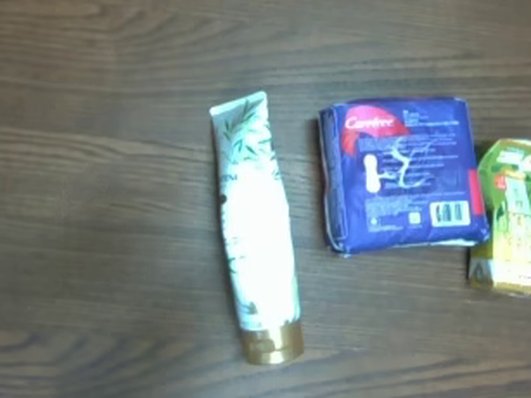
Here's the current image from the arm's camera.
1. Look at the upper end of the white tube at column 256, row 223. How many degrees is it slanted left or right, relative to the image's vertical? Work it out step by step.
Ends: upper column 238, row 95; lower column 275, row 363
Result: 8 degrees left
